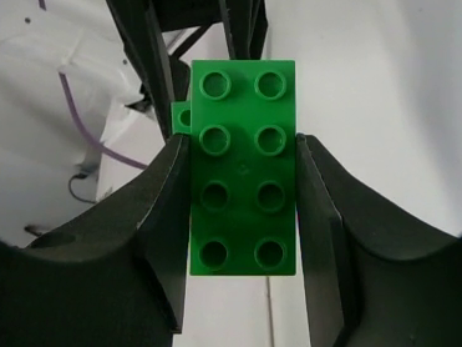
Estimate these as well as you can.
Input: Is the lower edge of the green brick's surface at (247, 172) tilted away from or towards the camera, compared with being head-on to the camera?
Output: away from the camera
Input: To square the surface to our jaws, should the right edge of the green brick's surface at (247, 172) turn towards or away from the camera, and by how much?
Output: turn it 4° towards the camera
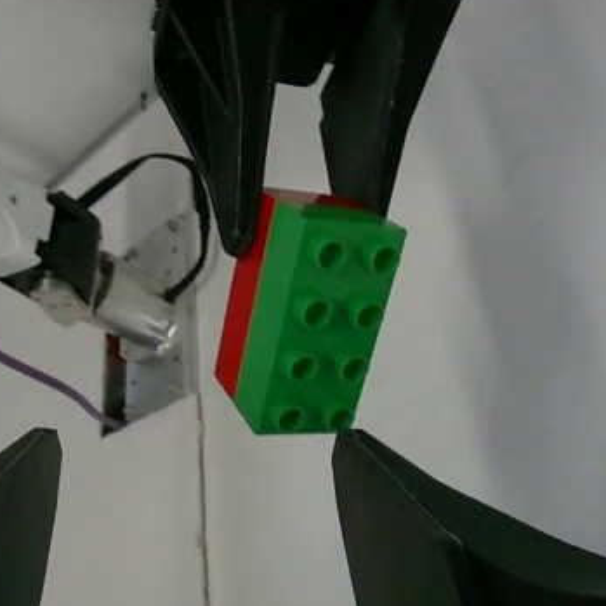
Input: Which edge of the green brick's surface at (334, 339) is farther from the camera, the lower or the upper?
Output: the lower edge
